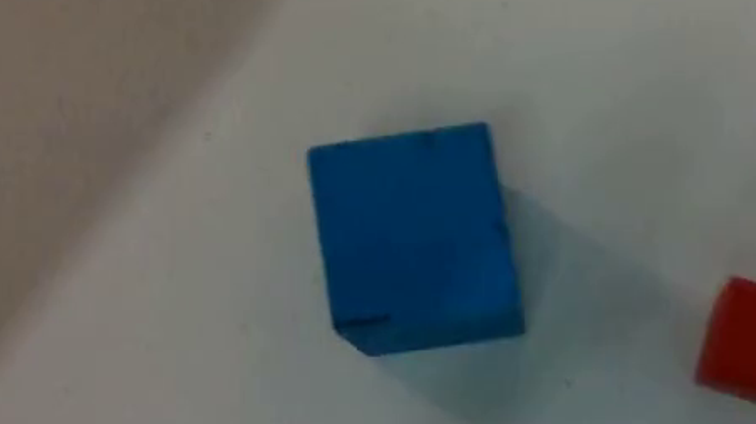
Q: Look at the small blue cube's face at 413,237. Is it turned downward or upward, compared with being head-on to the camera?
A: up
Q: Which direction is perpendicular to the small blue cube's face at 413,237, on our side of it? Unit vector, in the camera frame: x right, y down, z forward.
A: (-0.10, -0.30, -0.95)
